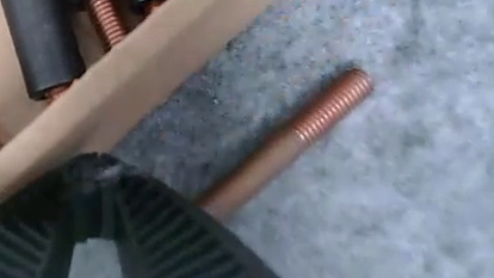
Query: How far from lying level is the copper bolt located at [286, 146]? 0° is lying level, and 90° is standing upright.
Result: 3 degrees
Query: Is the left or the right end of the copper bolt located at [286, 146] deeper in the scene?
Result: right
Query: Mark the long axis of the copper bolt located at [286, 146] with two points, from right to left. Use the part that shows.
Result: [366, 73] and [210, 216]
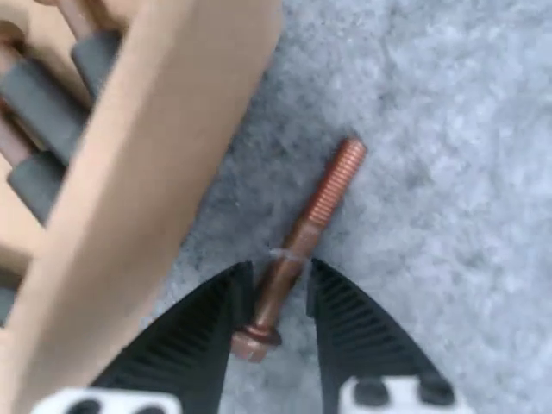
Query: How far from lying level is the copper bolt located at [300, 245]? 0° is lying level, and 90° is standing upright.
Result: 4 degrees
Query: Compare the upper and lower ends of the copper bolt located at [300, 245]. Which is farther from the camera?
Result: lower
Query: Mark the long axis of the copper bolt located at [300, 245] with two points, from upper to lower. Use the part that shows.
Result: [358, 138] and [240, 356]
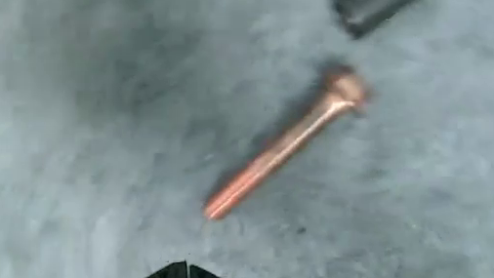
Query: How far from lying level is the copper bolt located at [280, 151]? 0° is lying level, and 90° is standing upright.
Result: 5 degrees
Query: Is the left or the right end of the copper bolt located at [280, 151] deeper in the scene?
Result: left
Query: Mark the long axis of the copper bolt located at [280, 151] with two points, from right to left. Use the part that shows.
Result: [360, 78] and [206, 217]
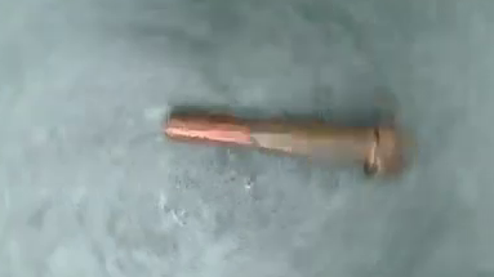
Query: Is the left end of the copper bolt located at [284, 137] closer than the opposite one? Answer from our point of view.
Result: yes
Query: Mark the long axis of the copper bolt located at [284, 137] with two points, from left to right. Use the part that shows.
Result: [165, 123] and [406, 151]
